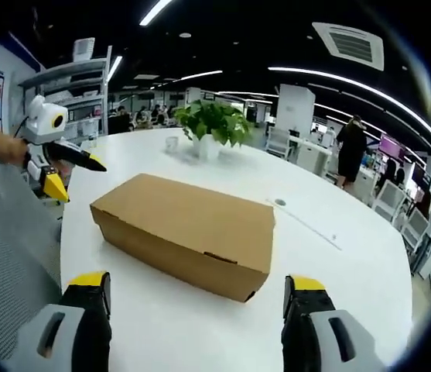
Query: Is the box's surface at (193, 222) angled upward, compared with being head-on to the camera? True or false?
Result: True.
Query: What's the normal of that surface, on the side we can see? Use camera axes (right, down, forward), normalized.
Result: x=0.12, y=-0.89, z=-0.43
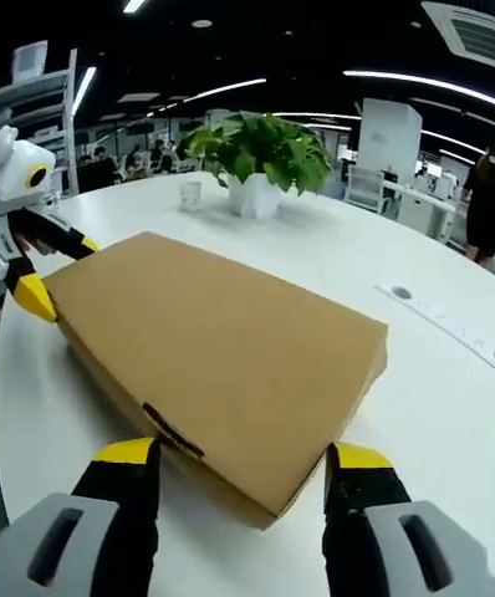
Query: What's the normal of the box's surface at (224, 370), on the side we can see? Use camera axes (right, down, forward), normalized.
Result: x=0.01, y=-0.83, z=-0.56
